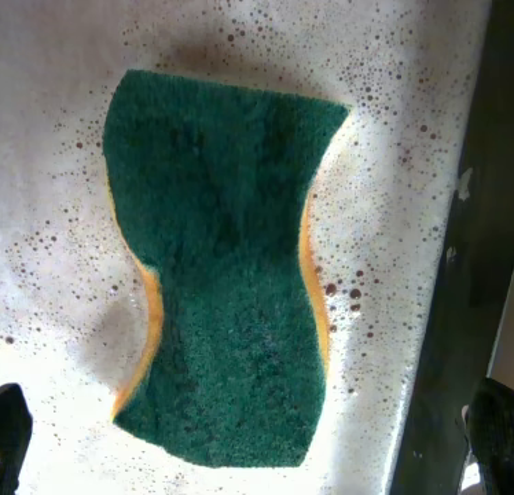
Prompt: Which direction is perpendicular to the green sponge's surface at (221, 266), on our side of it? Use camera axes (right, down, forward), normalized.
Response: [0.08, 0.20, -0.98]

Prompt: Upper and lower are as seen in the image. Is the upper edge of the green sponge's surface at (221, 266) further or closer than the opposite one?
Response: Closer

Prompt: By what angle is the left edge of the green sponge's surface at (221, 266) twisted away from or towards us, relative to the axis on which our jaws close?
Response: 4 degrees towards

